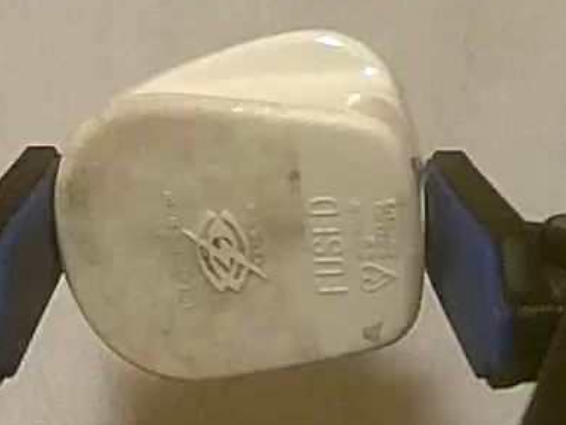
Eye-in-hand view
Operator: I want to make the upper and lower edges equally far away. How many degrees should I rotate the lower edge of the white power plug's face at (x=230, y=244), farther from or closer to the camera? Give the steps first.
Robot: Normal (right, down, forward): [-0.12, 0.40, -0.91]
Result: turn it 25 degrees closer to the camera
